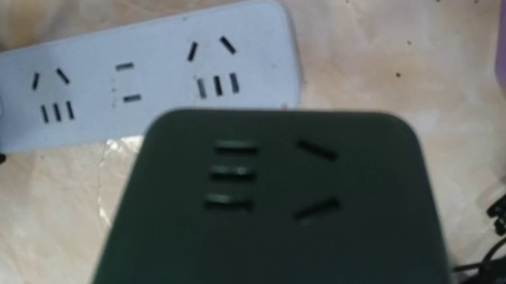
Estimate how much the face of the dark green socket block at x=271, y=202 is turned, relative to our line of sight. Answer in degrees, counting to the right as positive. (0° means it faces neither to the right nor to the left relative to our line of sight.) -1
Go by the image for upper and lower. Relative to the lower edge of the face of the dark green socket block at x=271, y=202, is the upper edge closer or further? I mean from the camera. Further.
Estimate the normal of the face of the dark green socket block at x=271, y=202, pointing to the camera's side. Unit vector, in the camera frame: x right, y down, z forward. x=-0.04, y=-0.77, z=-0.64
